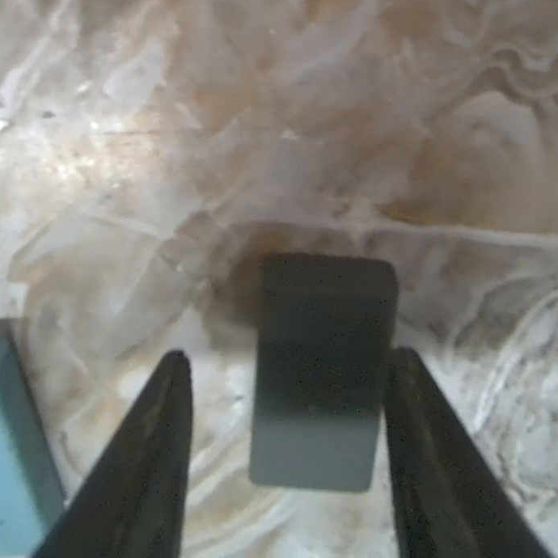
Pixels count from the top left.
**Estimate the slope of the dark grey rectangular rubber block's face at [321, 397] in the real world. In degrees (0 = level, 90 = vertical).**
2°

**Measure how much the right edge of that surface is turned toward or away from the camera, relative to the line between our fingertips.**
toward by 1°

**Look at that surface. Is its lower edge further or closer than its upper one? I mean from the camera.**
further

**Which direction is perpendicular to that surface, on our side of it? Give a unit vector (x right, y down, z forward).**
(-0.05, 0.59, -0.81)

